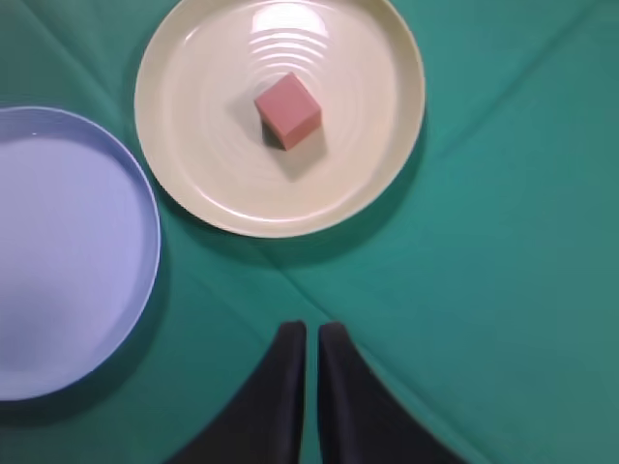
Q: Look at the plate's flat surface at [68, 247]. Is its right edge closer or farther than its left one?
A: closer
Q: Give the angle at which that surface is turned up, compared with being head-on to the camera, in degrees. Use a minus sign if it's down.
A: 6
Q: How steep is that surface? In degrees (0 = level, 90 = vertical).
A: 3°
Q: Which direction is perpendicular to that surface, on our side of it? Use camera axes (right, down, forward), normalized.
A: (-0.08, -0.11, -0.99)
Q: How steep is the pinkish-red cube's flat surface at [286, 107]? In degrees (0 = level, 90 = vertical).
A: 2°
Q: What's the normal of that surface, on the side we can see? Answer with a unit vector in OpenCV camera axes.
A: (-0.02, -0.05, -1.00)
